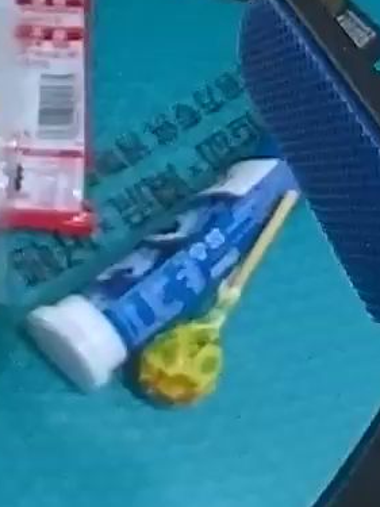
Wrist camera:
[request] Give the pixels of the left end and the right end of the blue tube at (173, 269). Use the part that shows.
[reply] (57, 367) and (281, 161)
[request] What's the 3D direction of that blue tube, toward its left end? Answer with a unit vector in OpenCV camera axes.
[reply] [-0.65, 0.65, -0.40]
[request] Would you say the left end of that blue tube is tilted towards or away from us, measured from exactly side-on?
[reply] towards
